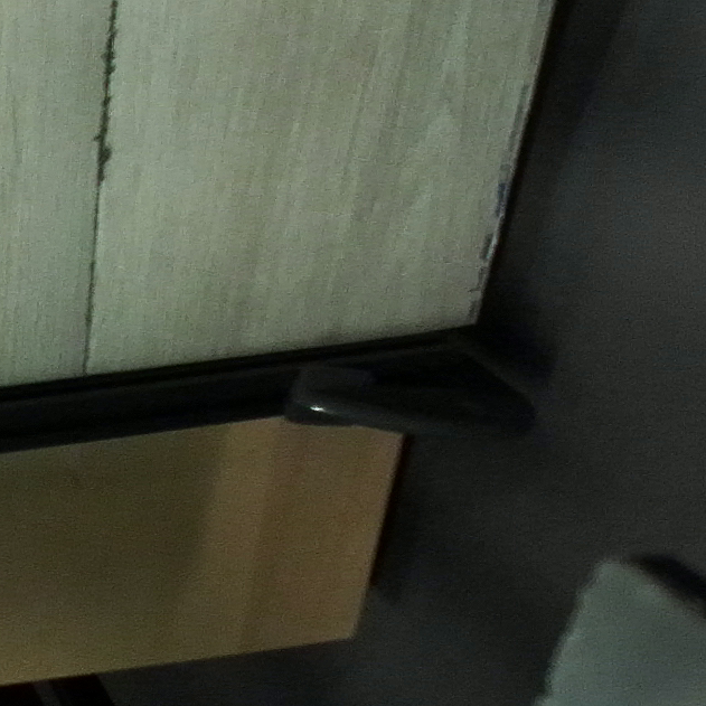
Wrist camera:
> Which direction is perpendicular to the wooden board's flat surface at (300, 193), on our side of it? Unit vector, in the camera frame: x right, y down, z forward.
x=0.48, y=0.40, z=-0.78
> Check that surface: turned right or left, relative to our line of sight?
Right.
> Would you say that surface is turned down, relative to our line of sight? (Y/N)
Y
